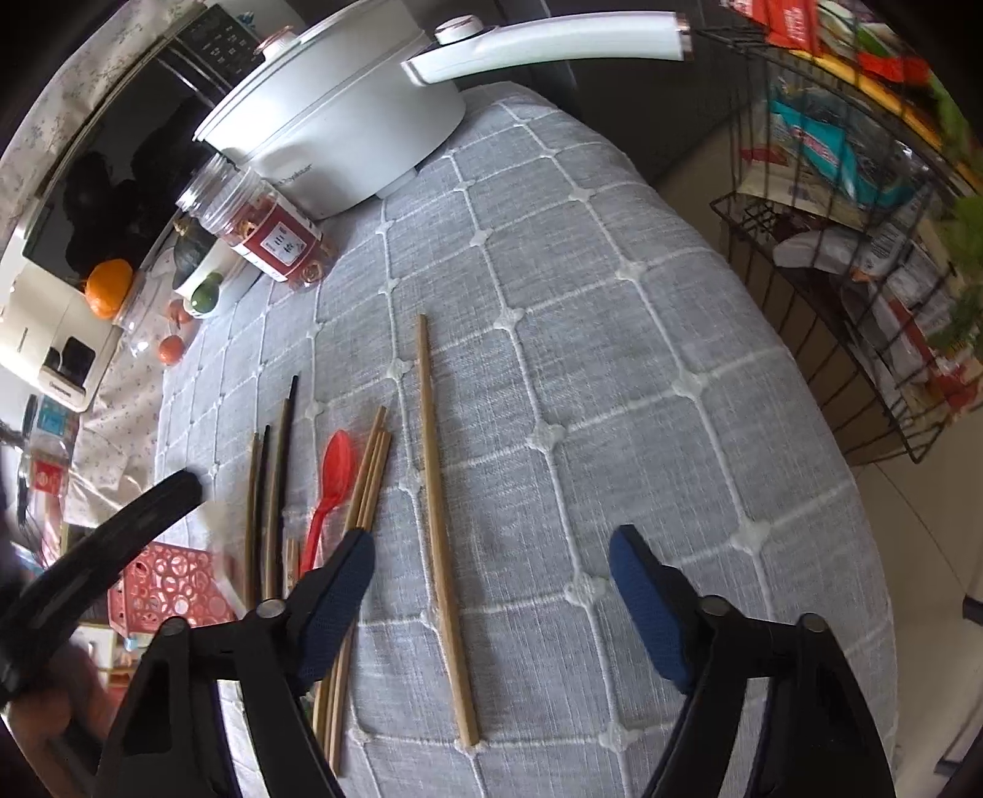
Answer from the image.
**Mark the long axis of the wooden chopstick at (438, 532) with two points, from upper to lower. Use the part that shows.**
(422, 314) and (470, 746)

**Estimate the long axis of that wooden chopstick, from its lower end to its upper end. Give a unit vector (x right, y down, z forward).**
[-0.13, -0.89, 0.44]

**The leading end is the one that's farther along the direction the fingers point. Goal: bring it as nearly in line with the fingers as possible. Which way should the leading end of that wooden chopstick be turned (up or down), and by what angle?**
Turn it 54 degrees down

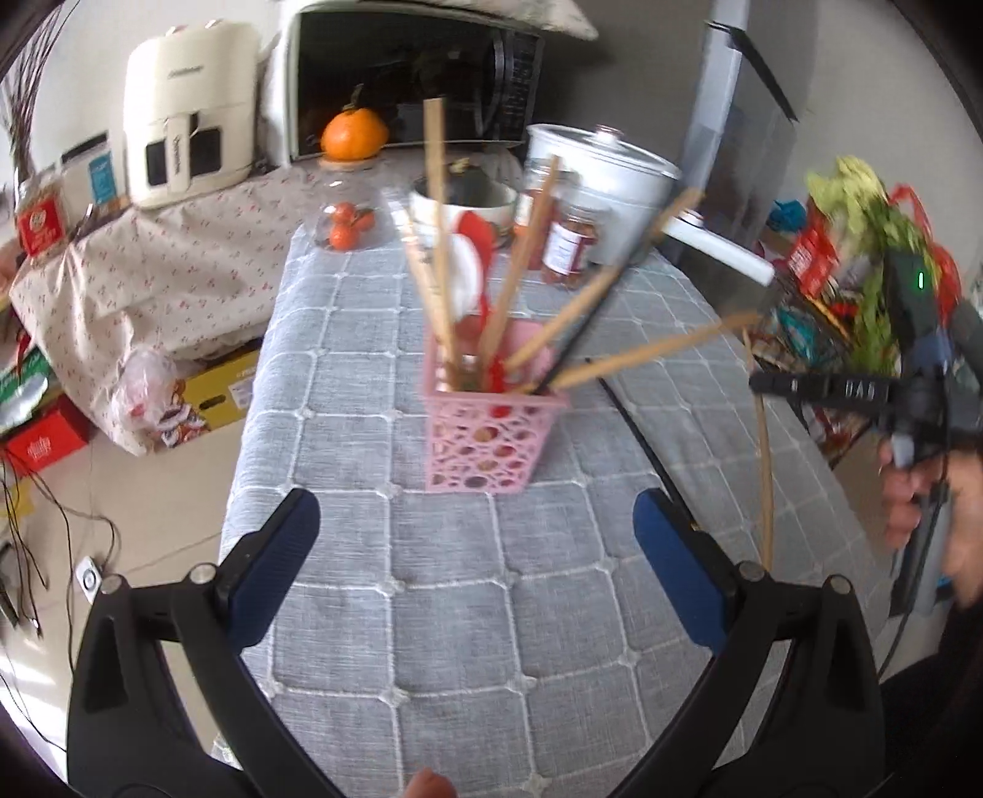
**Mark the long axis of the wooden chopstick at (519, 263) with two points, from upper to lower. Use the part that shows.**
(559, 157) and (478, 371)

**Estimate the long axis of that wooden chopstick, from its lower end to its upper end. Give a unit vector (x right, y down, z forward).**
[0.36, -0.91, -0.23]

